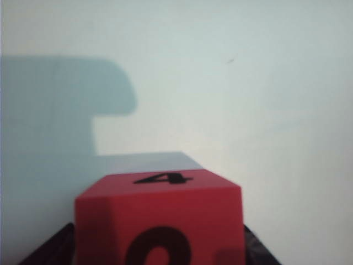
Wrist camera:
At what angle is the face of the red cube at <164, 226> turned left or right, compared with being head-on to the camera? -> 4° right
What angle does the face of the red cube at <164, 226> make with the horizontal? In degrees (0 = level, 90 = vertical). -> 2°
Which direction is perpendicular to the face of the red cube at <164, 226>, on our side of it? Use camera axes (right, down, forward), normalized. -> (0.11, -0.07, -0.99)
